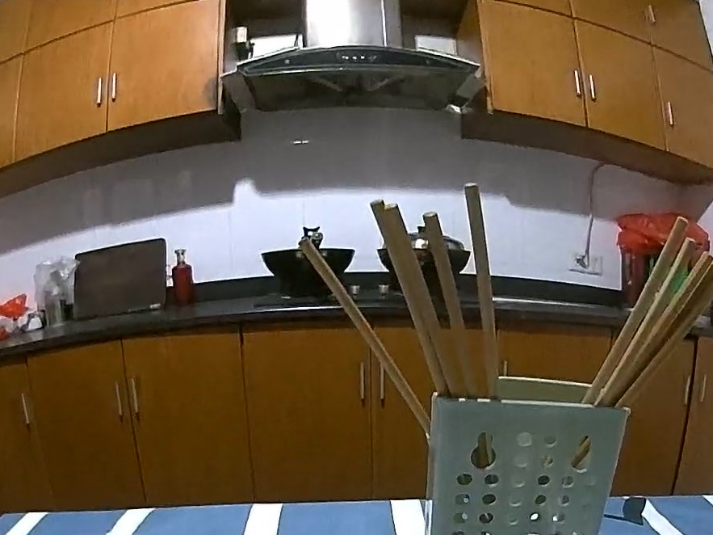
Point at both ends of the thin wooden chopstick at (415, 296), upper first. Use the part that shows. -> (382, 198) and (445, 396)
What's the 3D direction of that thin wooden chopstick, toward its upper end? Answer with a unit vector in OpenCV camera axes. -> [-0.33, -0.89, -0.32]
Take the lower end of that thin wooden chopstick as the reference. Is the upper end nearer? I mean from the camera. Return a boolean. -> True
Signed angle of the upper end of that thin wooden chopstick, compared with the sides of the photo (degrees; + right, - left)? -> -18
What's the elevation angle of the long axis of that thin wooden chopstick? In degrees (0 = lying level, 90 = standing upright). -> 62 deg
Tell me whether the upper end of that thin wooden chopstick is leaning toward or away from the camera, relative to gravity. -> Toward
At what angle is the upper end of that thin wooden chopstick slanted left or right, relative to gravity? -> 17 deg left
